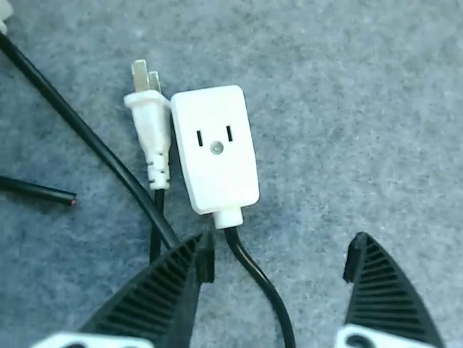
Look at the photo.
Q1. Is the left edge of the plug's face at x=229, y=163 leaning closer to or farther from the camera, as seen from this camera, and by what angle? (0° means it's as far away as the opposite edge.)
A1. Closer by 5 degrees.

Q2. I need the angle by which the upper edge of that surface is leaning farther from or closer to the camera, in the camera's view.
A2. Farther by 3 degrees.

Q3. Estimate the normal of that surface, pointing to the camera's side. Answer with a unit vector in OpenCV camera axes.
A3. x=0.09, y=-0.03, z=-1.00

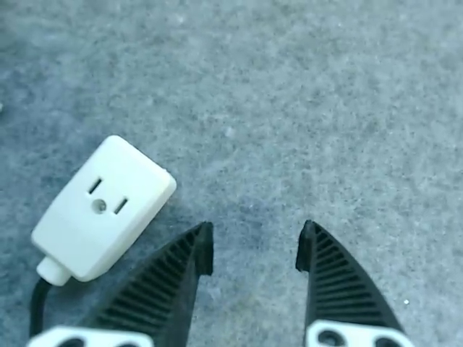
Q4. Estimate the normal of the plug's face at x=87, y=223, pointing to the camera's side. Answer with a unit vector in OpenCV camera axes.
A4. x=-0.02, y=-0.10, z=-1.00

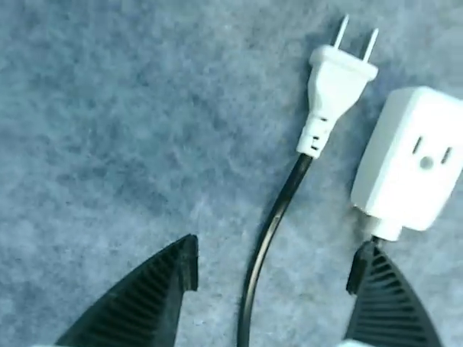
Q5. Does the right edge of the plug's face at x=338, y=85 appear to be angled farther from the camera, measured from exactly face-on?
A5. Yep.

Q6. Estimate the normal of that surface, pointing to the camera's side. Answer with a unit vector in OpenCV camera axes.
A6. x=0.08, y=0.21, z=-0.98

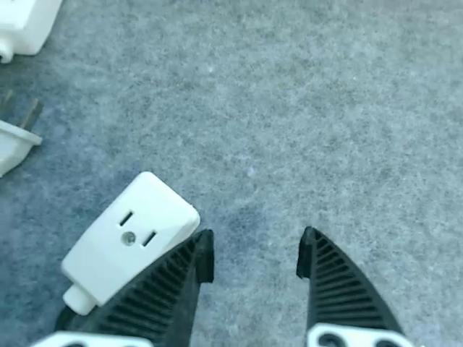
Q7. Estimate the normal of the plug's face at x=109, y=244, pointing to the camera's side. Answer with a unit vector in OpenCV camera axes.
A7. x=-0.02, y=-0.20, z=-0.98

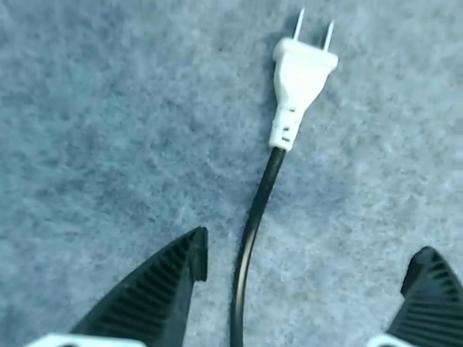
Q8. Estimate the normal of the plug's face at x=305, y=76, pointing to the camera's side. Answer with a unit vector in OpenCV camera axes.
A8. x=0.06, y=0.11, z=-0.99

